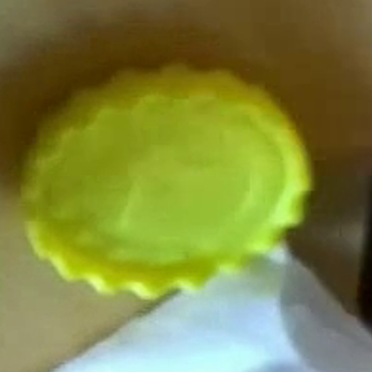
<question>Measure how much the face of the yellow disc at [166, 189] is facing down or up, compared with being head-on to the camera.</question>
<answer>37 degrees down</answer>
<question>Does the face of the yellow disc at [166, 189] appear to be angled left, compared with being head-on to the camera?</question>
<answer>No</answer>
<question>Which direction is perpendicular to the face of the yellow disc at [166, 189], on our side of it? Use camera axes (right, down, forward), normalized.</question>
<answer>x=0.14, y=0.60, z=-0.79</answer>
